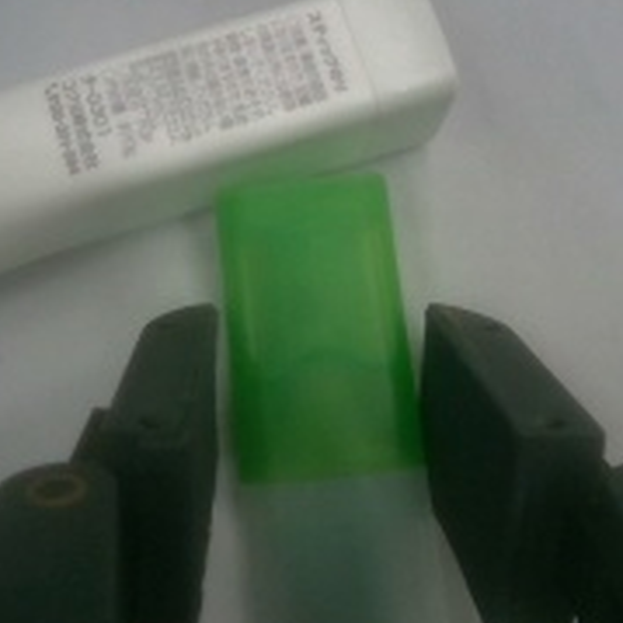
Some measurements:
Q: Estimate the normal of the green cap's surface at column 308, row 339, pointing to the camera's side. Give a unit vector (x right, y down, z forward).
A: x=0.03, y=-0.19, z=-0.98
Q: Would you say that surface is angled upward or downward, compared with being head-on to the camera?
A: up
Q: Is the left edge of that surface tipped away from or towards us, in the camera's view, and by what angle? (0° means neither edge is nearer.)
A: towards by 1 deg
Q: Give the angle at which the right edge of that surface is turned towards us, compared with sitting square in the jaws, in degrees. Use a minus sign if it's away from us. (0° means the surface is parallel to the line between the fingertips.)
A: 3
